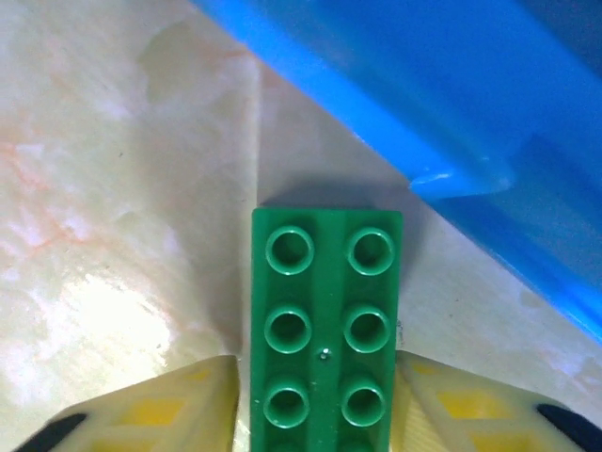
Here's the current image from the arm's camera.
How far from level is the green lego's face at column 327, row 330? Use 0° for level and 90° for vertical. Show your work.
Normal (right, down, forward): (0.04, 0.07, -1.00)
Up: (0.06, 0.09, -0.99)
Result: 2°.

